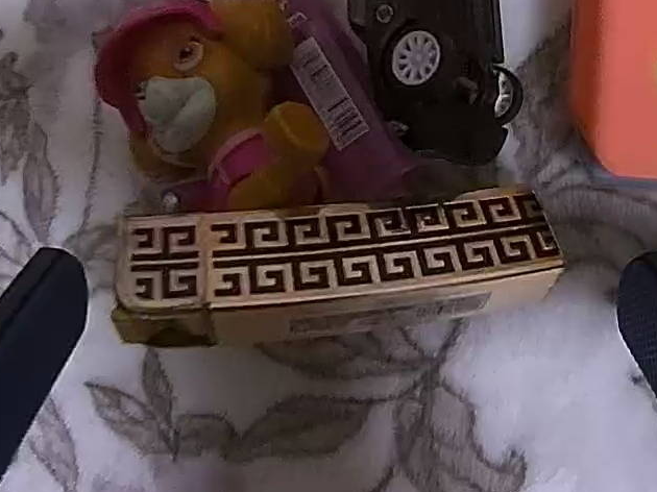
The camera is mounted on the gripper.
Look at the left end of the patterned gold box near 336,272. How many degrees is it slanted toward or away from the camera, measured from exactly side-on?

7° toward the camera

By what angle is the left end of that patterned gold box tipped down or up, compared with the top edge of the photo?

5° down

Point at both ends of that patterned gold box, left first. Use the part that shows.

111,285 and 559,242

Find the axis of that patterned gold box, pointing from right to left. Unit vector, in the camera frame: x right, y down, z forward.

(-0.99, 0.09, -0.10)

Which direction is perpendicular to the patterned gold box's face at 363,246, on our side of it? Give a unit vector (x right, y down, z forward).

(0.05, -0.53, -0.85)

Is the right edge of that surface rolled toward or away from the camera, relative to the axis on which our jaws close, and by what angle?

4° away from the camera

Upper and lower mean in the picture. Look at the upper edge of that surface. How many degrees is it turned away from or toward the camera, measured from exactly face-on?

32° away from the camera

